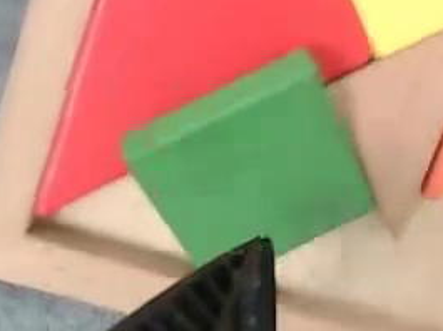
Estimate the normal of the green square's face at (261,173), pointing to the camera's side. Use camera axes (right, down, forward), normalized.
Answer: [0.03, 0.48, -0.88]
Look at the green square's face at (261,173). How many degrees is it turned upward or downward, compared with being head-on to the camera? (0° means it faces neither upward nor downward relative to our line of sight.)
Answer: Down by 29 degrees.
